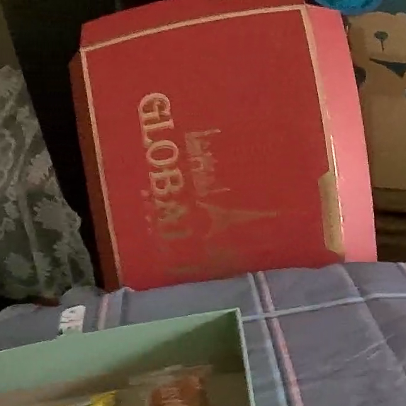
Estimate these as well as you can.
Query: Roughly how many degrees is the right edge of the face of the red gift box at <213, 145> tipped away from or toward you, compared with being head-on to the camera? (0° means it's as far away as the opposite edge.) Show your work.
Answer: Normal (right, down, forward): (-0.21, 0.04, -0.98)
Result: 11 deg toward me
